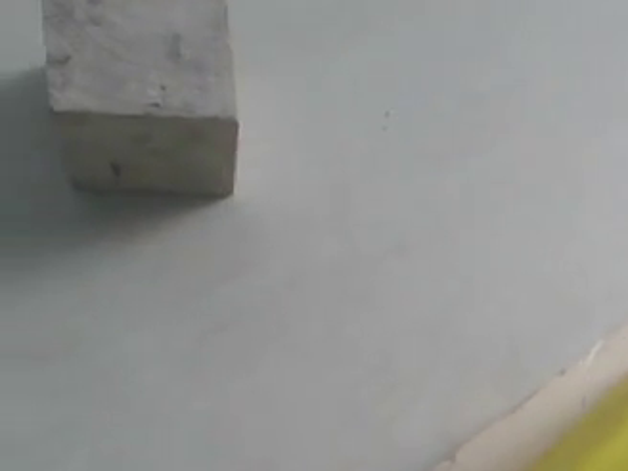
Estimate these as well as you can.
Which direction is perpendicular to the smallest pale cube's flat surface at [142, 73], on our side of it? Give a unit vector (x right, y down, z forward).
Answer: x=0.10, y=-0.40, z=-0.91
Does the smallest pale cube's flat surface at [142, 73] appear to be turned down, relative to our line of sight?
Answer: No
